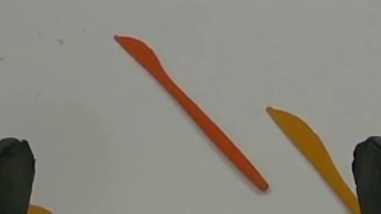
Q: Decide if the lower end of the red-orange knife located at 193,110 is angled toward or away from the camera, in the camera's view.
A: Toward the camera
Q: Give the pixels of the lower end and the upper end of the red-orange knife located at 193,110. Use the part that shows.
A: 267,190 and 120,31
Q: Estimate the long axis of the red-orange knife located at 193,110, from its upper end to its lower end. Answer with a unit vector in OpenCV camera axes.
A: x=0.48, y=0.52, z=-0.70
